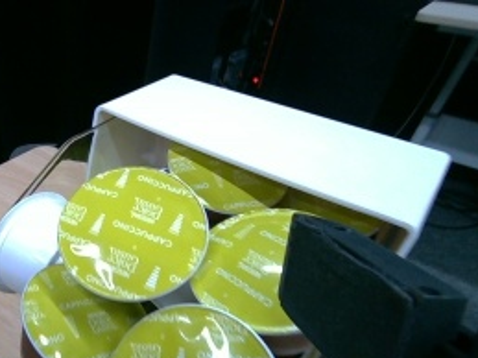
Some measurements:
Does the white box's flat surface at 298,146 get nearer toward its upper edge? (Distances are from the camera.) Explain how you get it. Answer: Normal (right, down, forward): (0.20, -0.83, -0.52)
Result: No.
